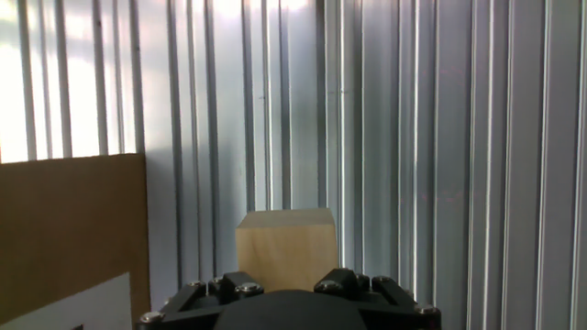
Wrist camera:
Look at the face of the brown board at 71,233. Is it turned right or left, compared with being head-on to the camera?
right
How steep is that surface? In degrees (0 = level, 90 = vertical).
69 degrees
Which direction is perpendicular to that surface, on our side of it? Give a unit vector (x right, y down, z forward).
[0.93, 0.02, -0.37]
